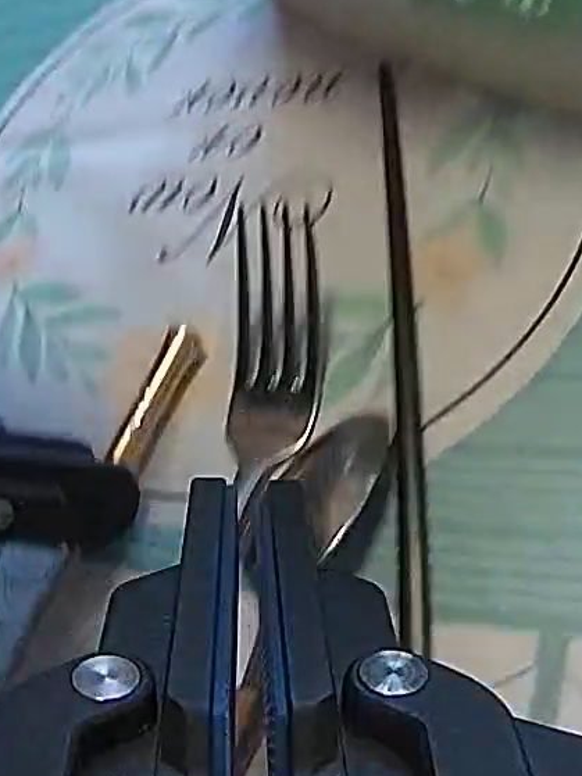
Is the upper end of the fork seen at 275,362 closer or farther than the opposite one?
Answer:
farther
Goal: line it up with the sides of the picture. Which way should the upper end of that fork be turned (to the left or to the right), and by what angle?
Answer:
turn it 6° to the left
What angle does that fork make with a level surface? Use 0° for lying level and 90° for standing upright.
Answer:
2°
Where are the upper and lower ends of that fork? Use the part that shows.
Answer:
290,205 and 259,519
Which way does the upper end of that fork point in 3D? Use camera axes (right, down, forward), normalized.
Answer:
[0.08, -0.89, 0.46]
